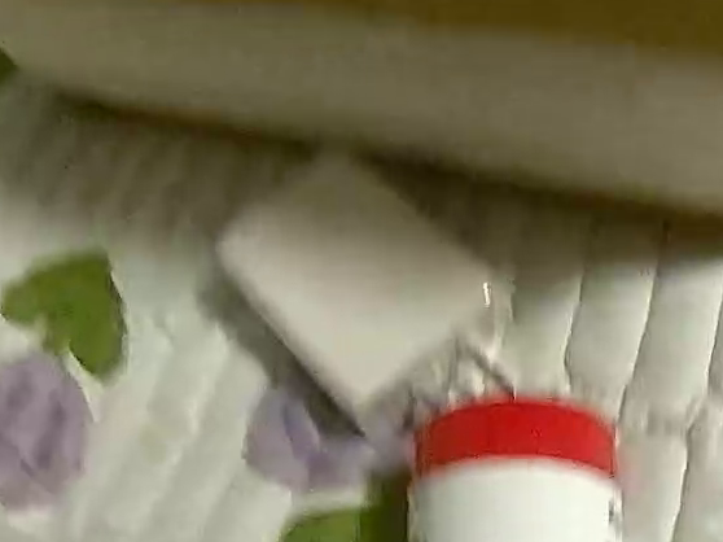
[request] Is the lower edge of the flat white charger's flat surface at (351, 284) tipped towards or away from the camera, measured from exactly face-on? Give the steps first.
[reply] Normal (right, down, forward): [-0.17, -0.50, -0.85]
Result: Towards.
